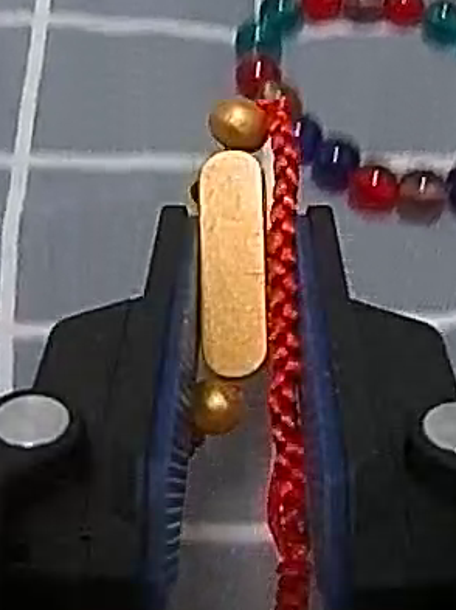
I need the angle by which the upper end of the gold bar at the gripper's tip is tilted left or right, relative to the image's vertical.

Left by 1 degree

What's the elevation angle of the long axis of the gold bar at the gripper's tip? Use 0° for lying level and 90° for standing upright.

3 degrees

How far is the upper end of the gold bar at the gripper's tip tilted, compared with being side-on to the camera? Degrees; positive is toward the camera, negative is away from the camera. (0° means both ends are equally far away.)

-25

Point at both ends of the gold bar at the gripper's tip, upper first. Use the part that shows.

<231, 151> and <233, 379>

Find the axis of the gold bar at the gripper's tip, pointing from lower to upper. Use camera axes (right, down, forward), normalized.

(-0.01, -0.92, 0.39)

